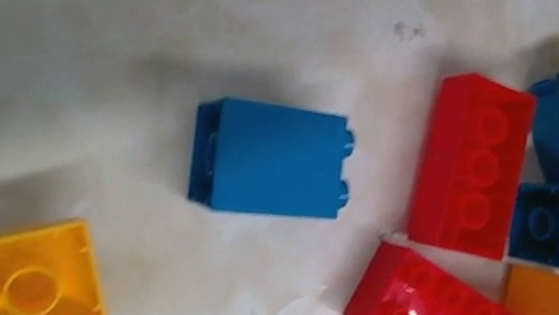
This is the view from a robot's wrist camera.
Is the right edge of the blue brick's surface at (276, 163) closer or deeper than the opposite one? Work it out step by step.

Normal (right, down, forward): [0.33, 0.03, -0.94]
Result: deeper

